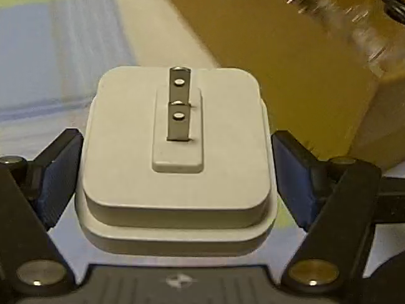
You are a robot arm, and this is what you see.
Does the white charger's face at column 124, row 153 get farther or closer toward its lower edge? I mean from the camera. closer
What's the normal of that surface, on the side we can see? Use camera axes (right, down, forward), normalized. x=0.05, y=-0.52, z=-0.85
